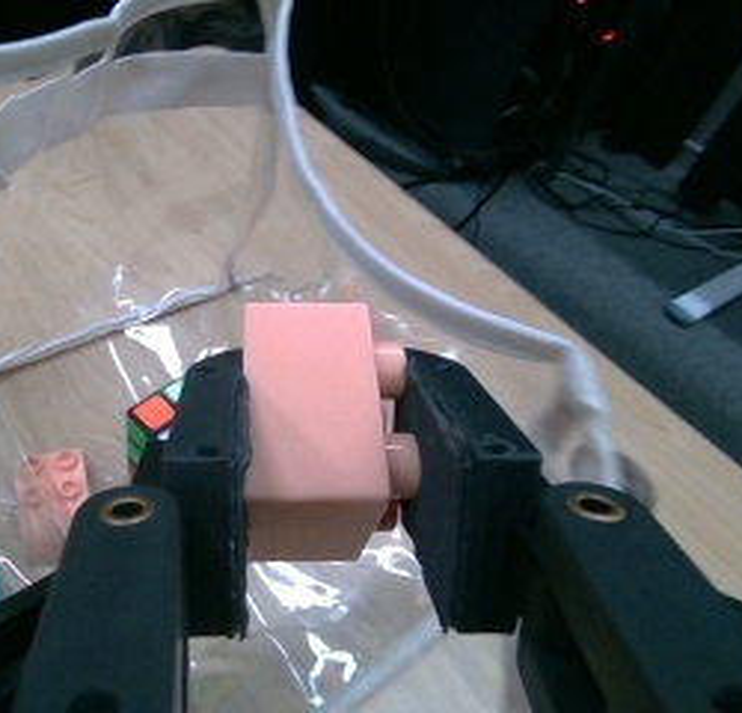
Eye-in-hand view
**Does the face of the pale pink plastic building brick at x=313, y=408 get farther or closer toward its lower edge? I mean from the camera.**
closer

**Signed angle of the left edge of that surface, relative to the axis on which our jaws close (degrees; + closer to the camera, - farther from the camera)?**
1

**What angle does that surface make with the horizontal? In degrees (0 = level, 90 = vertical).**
10°

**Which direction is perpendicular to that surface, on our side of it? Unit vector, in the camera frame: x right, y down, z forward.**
(0.15, -0.55, -0.82)

